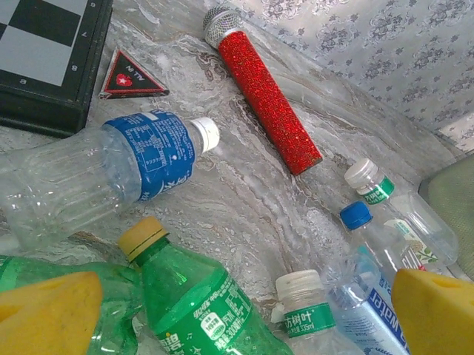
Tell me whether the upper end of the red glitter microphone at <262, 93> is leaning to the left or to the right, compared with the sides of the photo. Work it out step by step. Ends: upper <211, 8>; lower <306, 170>
Result: left
